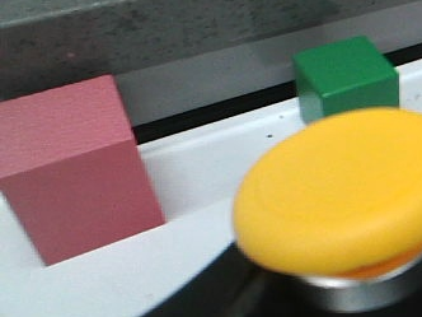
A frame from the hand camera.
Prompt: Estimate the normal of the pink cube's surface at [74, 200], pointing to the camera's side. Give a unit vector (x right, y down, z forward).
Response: (0.26, 0.59, -0.76)

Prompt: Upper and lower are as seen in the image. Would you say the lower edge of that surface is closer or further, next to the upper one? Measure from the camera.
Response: further

